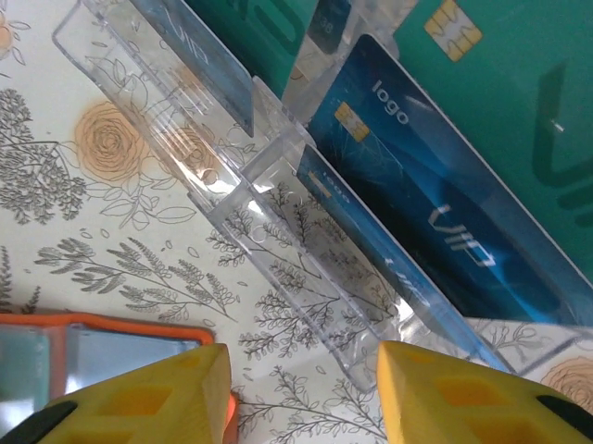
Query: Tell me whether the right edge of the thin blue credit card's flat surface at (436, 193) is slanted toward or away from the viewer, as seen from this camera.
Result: Toward.
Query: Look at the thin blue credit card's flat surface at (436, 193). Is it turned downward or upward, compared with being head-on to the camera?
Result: Down.
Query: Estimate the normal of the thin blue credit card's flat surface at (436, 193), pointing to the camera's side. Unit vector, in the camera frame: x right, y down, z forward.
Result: x=-0.70, y=0.63, z=-0.33
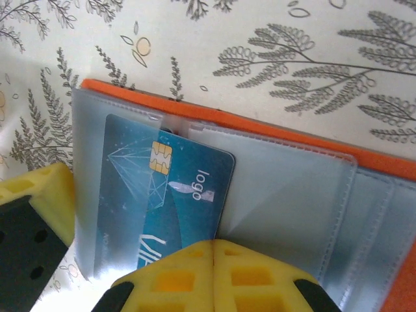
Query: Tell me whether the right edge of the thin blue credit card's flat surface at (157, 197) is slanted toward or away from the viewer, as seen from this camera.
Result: Toward.
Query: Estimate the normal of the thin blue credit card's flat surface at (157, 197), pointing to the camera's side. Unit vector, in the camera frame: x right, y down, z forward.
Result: x=-0.46, y=0.17, z=-0.87
